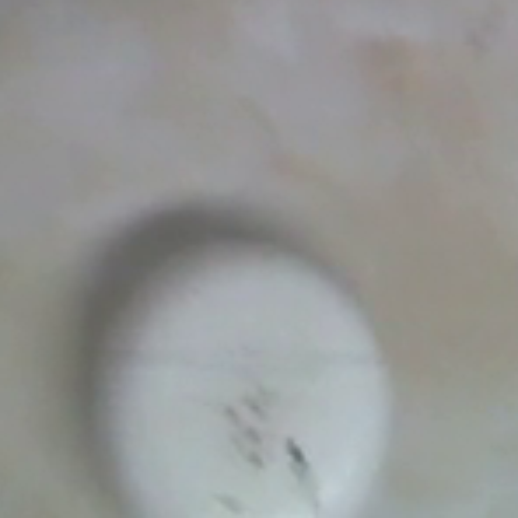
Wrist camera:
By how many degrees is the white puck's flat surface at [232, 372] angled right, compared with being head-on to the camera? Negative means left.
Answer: 11
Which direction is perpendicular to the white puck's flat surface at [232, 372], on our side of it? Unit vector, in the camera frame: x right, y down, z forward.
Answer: x=0.20, y=-0.01, z=-0.98
